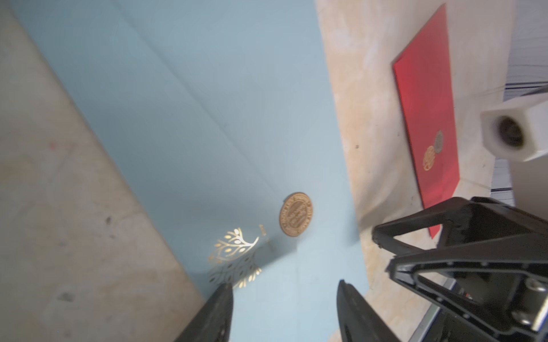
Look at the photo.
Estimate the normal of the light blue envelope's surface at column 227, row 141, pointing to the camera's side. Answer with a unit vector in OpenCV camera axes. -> x=0.53, y=0.12, z=-0.84
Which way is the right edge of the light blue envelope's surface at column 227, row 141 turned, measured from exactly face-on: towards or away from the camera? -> Away.
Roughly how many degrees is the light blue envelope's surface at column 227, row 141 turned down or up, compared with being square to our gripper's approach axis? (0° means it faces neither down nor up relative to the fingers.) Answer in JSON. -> {"direction": "up", "degrees": 15}
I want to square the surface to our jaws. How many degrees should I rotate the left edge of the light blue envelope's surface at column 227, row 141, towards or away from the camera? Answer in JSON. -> {"turn": "away", "degrees": 34}
